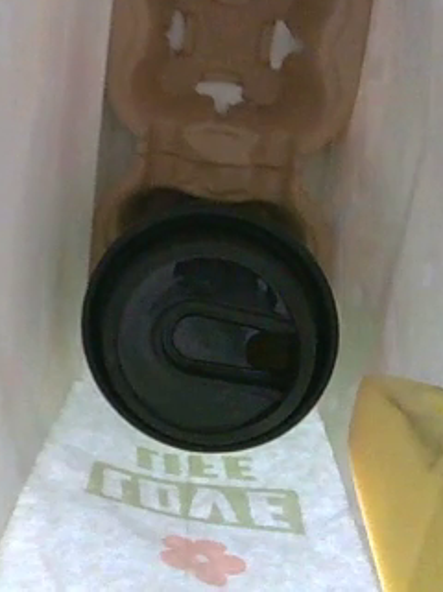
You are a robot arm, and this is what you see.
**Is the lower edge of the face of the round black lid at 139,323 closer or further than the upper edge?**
further

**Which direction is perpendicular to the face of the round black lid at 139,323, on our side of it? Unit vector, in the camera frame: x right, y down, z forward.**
(0.09, 0.22, -0.97)

